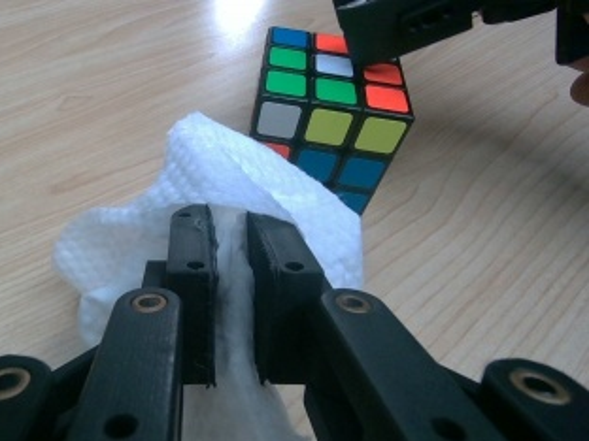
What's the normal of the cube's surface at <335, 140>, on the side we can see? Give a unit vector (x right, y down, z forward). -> (0.01, 0.74, -0.68)
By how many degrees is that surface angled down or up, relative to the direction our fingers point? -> Down by 32 deg
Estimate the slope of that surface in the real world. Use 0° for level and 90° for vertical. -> 88 deg
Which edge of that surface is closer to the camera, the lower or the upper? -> Upper
